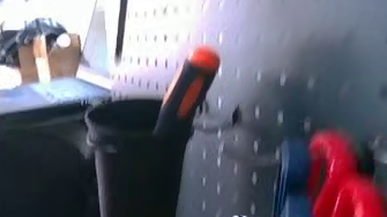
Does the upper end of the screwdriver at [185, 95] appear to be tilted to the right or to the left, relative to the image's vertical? to the right
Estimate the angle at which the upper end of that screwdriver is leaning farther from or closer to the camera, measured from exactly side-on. 4 degrees closer to the camera
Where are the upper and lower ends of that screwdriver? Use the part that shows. [208, 47] and [164, 140]
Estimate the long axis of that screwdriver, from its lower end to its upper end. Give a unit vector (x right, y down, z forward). [0.42, -0.91, -0.09]
